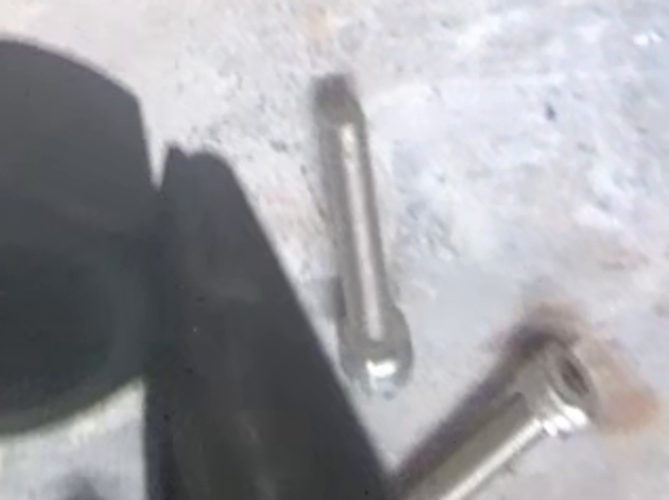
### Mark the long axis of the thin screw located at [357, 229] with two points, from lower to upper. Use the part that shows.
[379, 395] and [336, 77]

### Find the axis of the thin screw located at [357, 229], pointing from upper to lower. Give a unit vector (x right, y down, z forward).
x=0.07, y=0.62, z=0.78

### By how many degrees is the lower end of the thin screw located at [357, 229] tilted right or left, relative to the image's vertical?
Right by 8 degrees.

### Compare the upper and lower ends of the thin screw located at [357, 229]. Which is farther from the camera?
The lower end.

